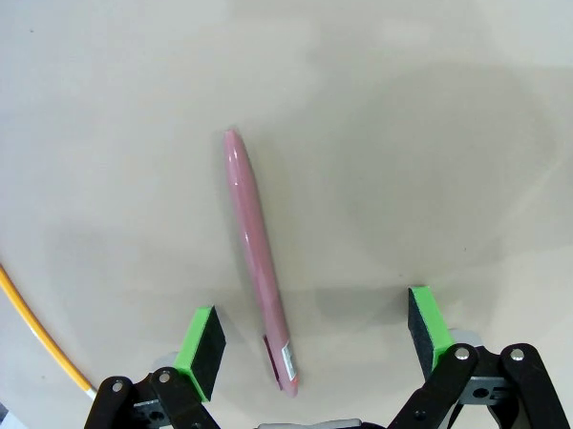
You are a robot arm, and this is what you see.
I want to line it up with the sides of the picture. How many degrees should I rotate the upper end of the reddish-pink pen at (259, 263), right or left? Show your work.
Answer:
Ends: upper (232, 129); lower (292, 396)
Result: Turn it right by 13°
